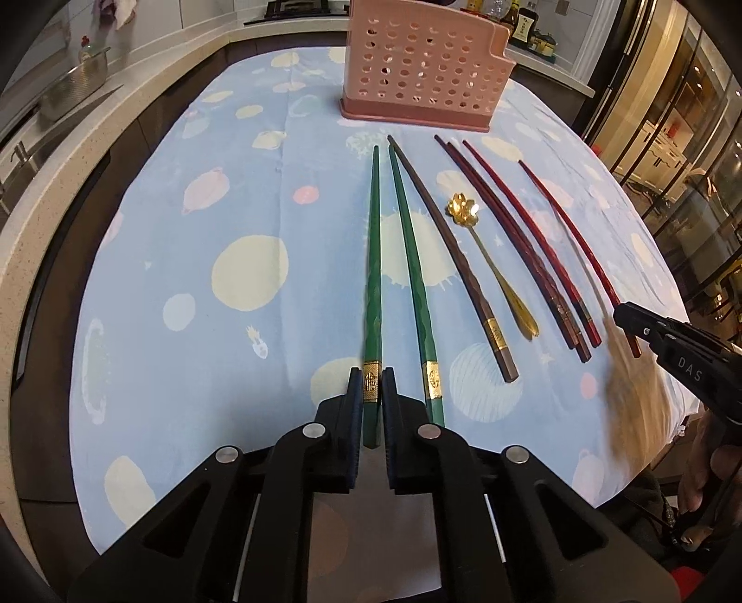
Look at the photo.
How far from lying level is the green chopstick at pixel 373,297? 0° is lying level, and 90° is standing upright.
3°

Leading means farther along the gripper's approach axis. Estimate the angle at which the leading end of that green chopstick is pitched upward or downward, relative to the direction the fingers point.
up by 45°

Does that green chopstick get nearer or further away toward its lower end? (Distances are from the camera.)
nearer

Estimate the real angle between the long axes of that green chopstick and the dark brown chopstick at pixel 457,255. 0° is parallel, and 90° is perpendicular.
17°

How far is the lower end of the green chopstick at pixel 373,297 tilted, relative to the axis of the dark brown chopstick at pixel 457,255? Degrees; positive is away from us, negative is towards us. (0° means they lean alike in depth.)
-6

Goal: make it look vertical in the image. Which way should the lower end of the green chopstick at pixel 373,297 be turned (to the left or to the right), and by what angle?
turn it right by 1°

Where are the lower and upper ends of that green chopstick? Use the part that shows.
371,448 and 375,145

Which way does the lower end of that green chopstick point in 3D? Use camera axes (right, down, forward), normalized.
(-0.02, 0.87, -0.50)

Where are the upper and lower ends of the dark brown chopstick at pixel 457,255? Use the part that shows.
388,135 and 512,381

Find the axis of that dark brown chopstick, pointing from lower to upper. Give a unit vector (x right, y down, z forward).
(-0.27, -0.87, 0.42)

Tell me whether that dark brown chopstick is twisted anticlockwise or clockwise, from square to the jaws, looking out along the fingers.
anticlockwise

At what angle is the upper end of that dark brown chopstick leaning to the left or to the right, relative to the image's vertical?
left by 27°

